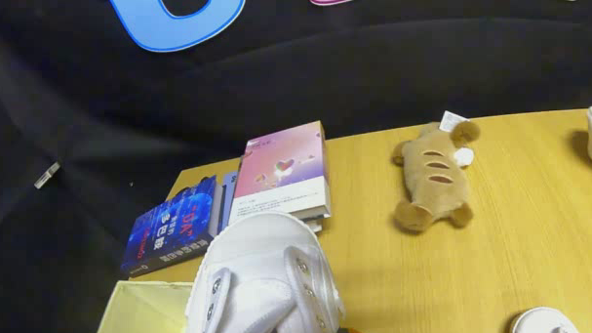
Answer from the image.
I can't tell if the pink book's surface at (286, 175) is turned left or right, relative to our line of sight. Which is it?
Left.
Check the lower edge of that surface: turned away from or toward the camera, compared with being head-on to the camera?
Toward.
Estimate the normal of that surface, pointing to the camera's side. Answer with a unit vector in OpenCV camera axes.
(-0.33, -0.74, -0.59)
